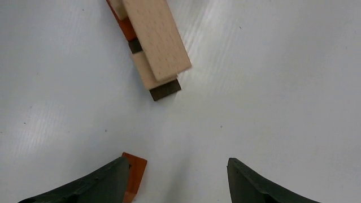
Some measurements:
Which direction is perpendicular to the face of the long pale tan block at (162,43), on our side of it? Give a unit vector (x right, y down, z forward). x=0.10, y=0.04, z=-0.99
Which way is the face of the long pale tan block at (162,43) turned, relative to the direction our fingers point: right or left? Right.
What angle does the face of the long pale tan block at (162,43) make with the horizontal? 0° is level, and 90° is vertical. 1°.
